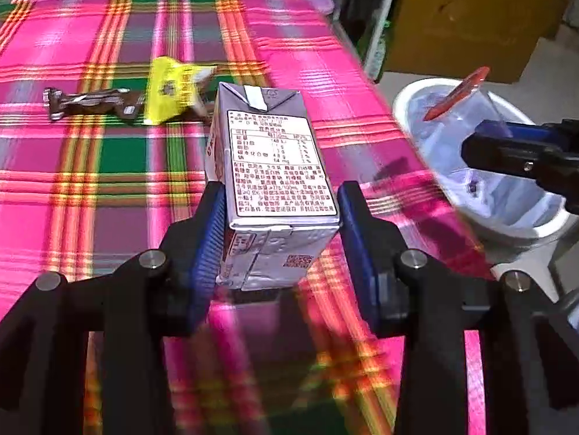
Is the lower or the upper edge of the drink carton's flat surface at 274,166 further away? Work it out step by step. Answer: Normal (right, down, forward): (0.26, -0.52, -0.81)
Result: upper
